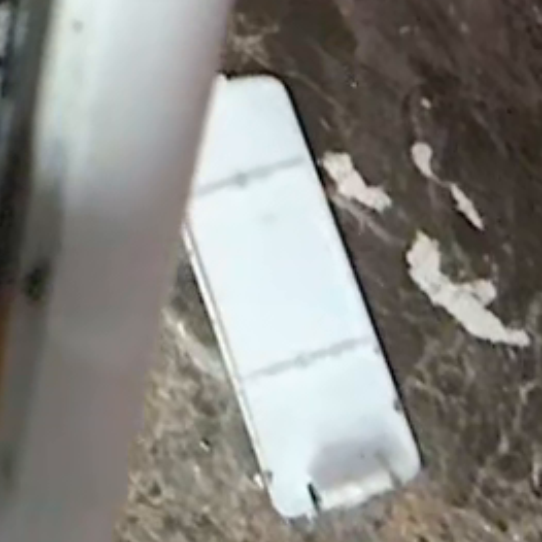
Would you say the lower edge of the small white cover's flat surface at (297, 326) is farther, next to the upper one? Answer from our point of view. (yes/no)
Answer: Yes
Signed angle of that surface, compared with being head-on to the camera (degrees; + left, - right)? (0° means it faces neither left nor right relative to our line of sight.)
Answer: -11
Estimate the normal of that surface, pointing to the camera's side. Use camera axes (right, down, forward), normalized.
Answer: [0.18, 0.20, -0.96]
